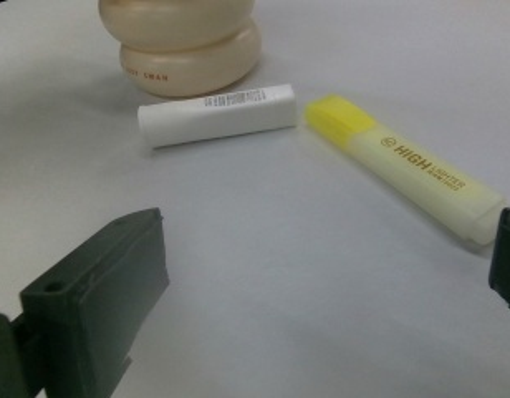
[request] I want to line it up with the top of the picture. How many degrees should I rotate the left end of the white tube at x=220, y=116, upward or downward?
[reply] Turn it 8° up
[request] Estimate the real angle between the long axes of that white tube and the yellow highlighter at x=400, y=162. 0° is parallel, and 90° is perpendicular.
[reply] 68°
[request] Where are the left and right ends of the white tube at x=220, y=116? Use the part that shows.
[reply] x=139, y=128 and x=296, y=106
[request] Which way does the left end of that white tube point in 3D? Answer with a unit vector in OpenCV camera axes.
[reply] x=-0.99, y=0.16, z=-0.01
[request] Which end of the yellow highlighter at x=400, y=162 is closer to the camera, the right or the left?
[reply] Right
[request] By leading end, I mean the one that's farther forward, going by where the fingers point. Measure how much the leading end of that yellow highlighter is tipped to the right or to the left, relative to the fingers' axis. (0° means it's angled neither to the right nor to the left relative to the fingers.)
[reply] 36° left
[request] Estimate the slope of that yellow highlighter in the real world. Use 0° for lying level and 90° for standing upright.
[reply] 0°
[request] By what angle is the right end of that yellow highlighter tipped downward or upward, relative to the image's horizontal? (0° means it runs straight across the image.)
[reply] 35° down
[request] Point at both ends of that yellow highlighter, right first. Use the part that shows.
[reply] x=500, y=231 and x=310, y=100
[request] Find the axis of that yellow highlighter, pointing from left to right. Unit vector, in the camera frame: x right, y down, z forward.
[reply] x=0.48, y=0.56, z=-0.67
